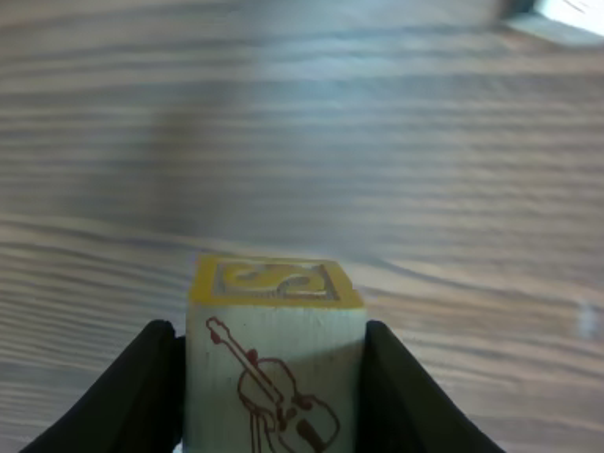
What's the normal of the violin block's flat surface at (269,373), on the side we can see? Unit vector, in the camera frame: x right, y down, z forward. (0.09, 0.15, -0.98)
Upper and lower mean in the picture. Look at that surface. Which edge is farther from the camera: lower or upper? The lower edge.
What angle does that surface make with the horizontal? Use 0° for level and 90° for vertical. 6 deg.
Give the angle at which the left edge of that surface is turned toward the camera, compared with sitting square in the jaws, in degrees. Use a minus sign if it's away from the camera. 0
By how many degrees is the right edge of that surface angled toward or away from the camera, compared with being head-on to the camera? 2 deg away from the camera.
